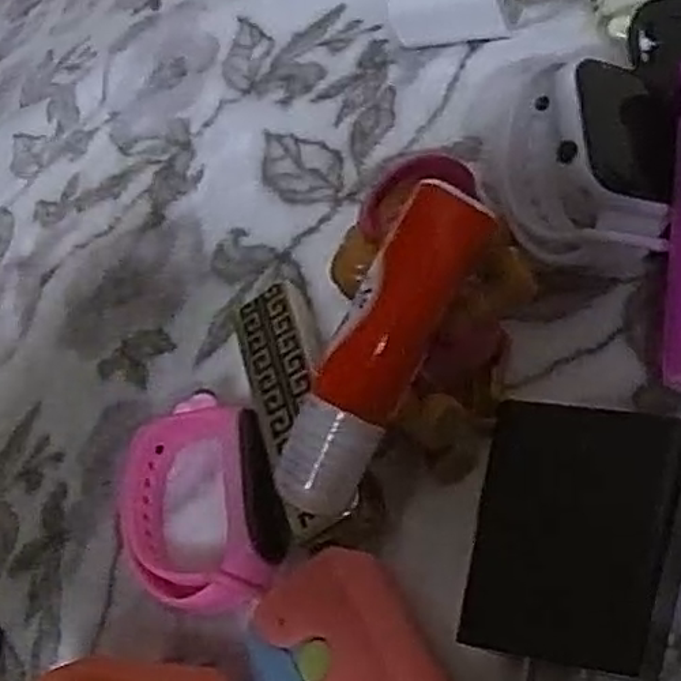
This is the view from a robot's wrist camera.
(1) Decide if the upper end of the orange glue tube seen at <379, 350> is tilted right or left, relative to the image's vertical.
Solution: right
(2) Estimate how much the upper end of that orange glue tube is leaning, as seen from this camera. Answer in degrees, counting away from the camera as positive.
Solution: -4
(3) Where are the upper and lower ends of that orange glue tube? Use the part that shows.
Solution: <463, 192> and <306, 513>
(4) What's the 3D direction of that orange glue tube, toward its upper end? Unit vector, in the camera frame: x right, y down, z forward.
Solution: [0.43, -0.90, -0.07]
